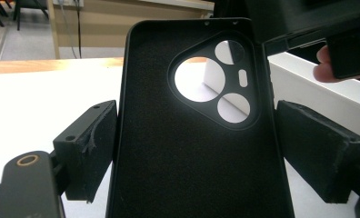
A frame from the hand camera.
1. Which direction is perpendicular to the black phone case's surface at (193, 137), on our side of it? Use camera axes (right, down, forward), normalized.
x=0.03, y=-0.35, z=-0.94
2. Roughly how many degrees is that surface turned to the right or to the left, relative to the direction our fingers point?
0°
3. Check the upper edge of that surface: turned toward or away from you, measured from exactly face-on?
away from me
